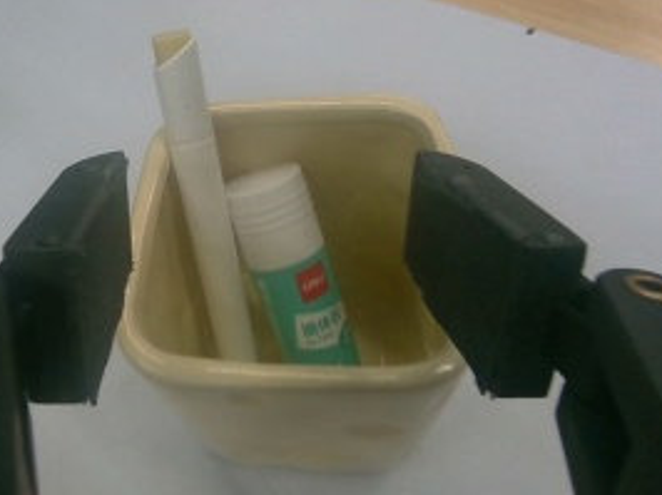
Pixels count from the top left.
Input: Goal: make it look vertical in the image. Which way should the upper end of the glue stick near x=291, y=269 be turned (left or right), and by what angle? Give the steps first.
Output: Ends: upper x=256, y=171; lower x=328, y=374
Result: Turn it 20 degrees right.
